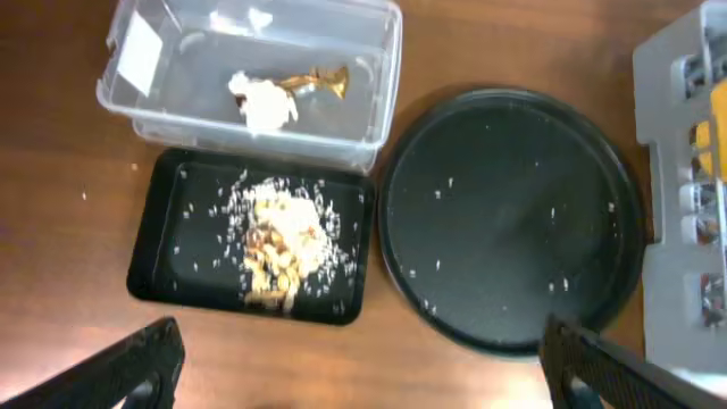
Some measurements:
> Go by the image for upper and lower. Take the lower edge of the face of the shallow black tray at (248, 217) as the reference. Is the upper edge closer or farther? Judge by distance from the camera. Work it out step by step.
Normal (right, down, forward): [0.07, -0.19, -0.98]
Result: farther
